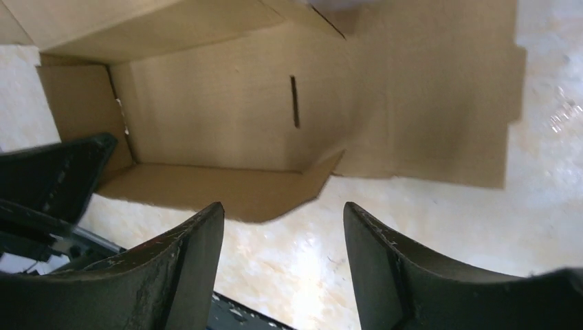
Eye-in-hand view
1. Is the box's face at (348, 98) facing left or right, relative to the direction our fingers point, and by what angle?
32° left
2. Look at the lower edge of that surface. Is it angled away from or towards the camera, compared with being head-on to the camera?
away from the camera
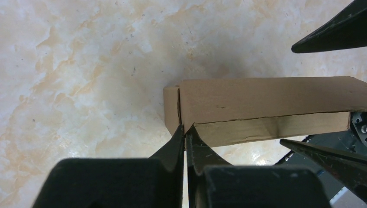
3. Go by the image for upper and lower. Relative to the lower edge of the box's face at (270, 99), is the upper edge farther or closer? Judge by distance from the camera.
farther
